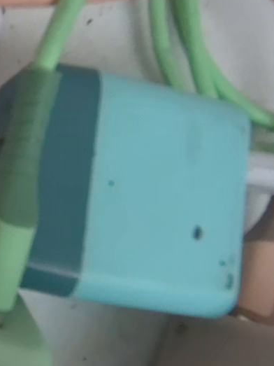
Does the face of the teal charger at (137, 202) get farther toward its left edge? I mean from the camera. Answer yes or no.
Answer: no
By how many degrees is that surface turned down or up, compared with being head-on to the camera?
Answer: 2° up
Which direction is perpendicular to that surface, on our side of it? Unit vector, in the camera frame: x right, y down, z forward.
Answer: x=0.55, y=-0.07, z=-0.83
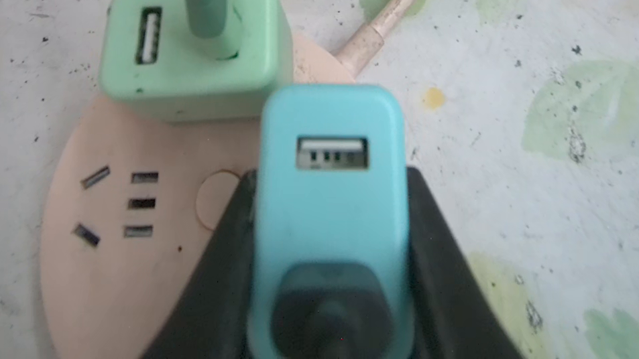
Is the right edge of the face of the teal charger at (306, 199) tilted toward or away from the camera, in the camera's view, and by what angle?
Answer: 2° toward
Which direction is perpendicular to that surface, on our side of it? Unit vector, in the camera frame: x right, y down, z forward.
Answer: x=-0.02, y=0.03, z=-1.00
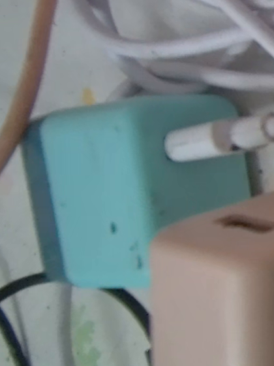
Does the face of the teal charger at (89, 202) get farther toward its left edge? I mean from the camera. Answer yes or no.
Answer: yes
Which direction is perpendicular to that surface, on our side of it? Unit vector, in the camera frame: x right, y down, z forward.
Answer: x=-0.84, y=0.15, z=-0.52
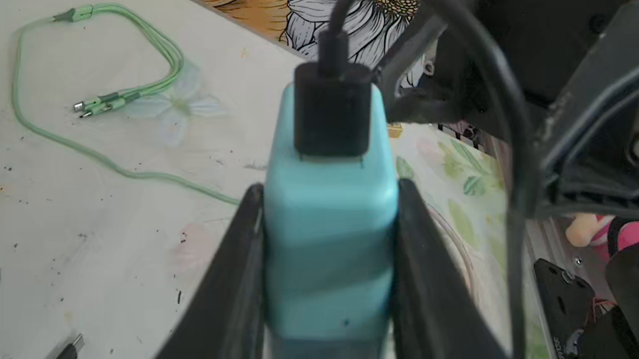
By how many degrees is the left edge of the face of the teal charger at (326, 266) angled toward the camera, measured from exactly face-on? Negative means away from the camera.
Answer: 2
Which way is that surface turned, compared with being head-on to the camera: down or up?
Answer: down
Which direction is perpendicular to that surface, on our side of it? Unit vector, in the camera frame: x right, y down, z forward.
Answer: x=0.01, y=0.57, z=-0.82
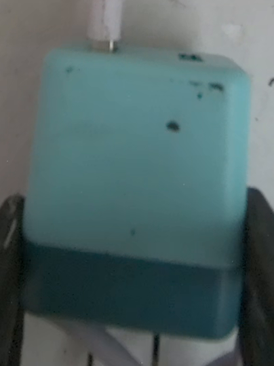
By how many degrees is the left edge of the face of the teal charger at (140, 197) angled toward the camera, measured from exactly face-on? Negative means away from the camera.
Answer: -2
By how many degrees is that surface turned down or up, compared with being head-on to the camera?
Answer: 17° down
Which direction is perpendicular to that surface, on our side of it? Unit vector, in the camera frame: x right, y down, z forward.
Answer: x=-0.04, y=0.27, z=-0.96
